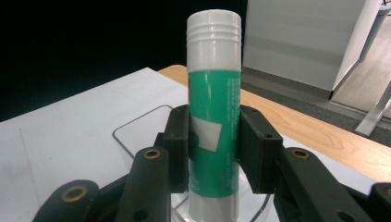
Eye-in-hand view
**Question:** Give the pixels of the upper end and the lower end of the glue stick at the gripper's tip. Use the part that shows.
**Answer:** (213, 10) and (214, 221)

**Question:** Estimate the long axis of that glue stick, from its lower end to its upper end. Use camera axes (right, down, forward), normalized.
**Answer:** (-0.01, -1.00, -0.06)

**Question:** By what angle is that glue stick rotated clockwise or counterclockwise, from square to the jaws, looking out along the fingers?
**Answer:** 1° counterclockwise

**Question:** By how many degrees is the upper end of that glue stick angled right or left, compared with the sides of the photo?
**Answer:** 0°

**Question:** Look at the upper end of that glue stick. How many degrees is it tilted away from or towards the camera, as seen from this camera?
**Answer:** 6° towards

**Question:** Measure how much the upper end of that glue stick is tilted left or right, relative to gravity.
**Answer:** 3° left

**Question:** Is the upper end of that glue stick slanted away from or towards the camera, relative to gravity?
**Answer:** Away

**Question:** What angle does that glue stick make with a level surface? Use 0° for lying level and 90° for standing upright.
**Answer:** 58°

